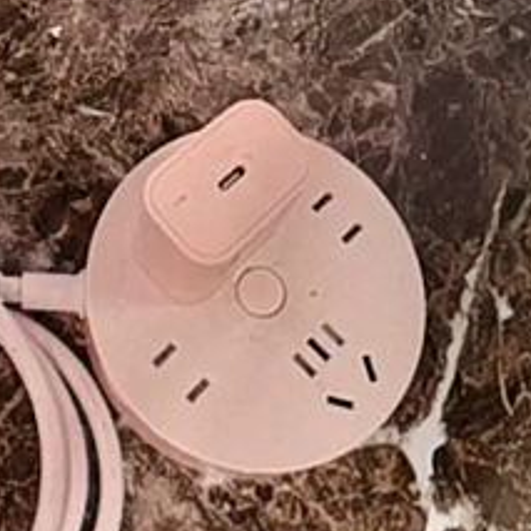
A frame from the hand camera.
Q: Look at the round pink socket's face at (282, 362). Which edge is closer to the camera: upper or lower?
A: Lower
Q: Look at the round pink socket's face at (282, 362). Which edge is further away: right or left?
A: Right
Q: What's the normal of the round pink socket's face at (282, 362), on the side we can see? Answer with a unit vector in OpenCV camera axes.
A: (0.21, -0.26, -0.94)
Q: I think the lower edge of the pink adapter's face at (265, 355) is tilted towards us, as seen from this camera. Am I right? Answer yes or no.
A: Yes
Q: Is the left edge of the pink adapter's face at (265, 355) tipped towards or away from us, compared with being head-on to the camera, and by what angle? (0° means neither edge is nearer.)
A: 12° towards
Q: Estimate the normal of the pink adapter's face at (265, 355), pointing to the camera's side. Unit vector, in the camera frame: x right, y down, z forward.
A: (0.21, -0.27, -0.94)
